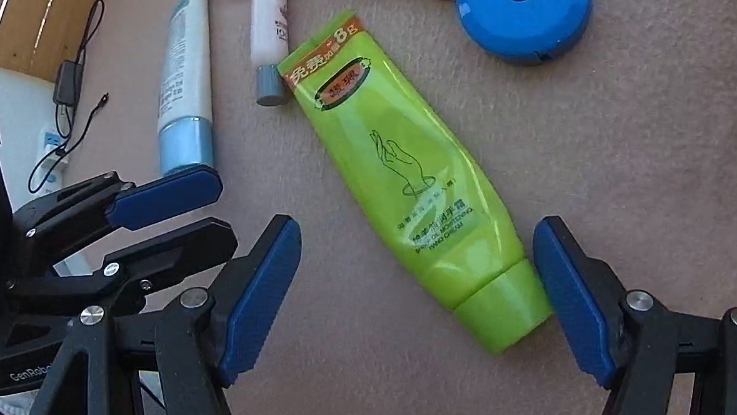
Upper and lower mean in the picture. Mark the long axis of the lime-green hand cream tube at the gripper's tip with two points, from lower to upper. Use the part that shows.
(526, 334) and (316, 30)
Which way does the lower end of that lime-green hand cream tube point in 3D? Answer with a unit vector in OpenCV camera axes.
(0.49, 0.81, -0.33)
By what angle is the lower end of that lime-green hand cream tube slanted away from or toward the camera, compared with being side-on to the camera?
23 degrees toward
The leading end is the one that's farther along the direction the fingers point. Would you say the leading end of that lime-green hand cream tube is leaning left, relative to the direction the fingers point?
Yes
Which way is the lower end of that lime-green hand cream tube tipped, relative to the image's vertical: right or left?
Right
